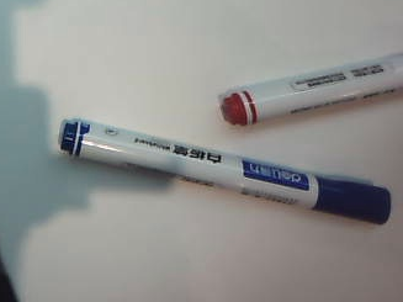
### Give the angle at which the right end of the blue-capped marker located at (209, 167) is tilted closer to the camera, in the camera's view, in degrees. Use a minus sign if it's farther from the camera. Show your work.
Ends: right (390, 209); left (59, 131)
Axis, left to right (right, down, forward): (0.95, 0.19, 0.26)
Result: -17

